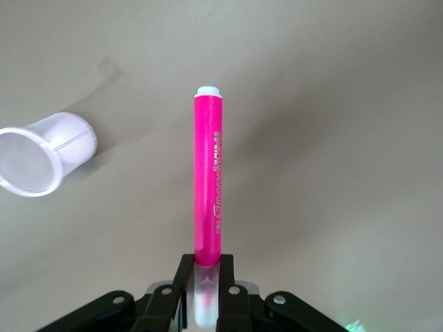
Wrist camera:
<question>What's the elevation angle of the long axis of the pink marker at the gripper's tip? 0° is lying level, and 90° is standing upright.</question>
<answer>17°</answer>
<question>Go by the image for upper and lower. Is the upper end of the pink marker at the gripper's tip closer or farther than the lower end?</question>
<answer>Closer</answer>
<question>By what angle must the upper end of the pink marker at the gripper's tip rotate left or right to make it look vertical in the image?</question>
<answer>0°</answer>
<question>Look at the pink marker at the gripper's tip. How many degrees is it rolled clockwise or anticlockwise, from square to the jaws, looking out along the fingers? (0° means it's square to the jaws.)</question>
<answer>Clockwise by 1°</answer>
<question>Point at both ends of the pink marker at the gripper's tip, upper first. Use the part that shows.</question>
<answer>(x=208, y=86) and (x=209, y=266)</answer>
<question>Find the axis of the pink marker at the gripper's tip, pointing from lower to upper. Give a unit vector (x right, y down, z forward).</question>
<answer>(0.00, -0.99, -0.13)</answer>
